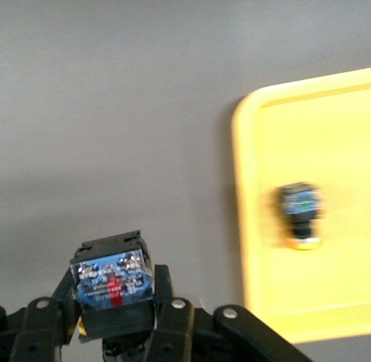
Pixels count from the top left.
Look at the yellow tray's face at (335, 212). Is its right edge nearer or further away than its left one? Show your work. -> Normal (right, down, forward): [0.17, 0.28, -0.94]
Result: further away
